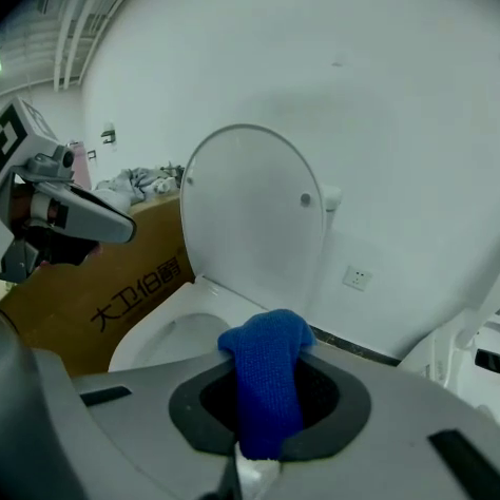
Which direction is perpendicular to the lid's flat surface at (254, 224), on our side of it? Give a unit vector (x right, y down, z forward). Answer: (-0.58, 0.38, -0.72)
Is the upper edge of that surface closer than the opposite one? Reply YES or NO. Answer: YES
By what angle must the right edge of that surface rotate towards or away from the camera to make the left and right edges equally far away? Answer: turn it 35° away from the camera
